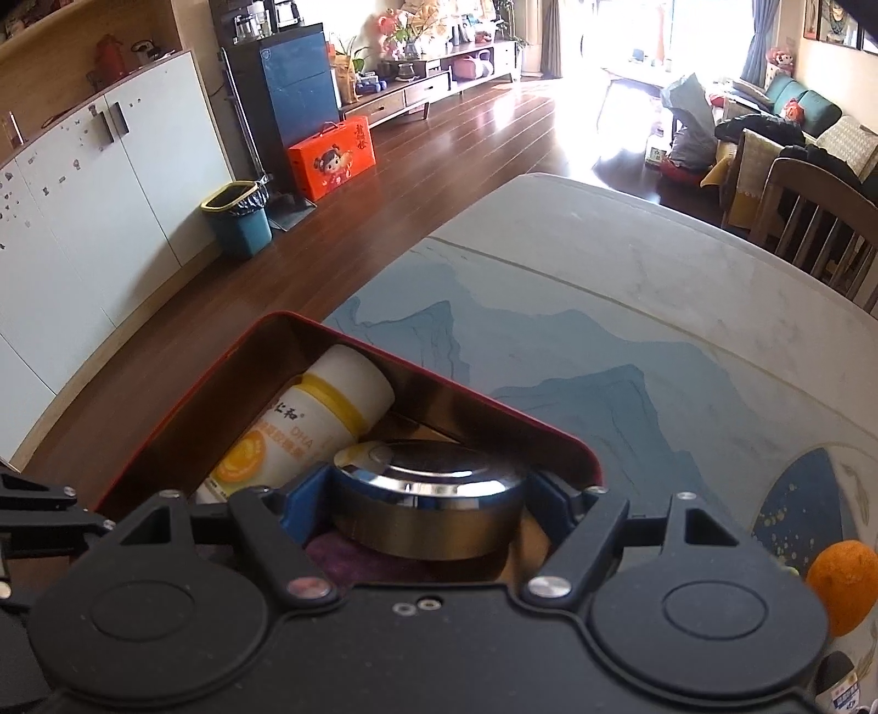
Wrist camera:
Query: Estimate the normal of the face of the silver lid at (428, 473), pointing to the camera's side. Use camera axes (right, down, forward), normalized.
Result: [0.09, -0.98, -0.20]
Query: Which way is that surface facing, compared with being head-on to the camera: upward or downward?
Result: up
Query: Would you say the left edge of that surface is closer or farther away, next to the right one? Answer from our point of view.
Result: closer
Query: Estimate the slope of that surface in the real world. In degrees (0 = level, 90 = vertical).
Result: 40 deg
